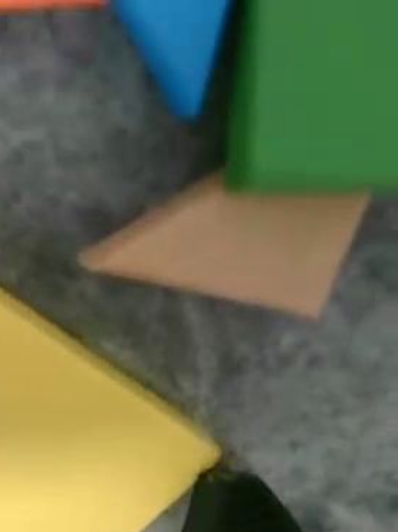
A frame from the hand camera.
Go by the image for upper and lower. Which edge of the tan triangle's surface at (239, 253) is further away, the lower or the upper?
lower

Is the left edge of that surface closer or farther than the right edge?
closer

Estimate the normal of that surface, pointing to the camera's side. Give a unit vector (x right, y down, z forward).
(0.30, 0.33, -0.90)

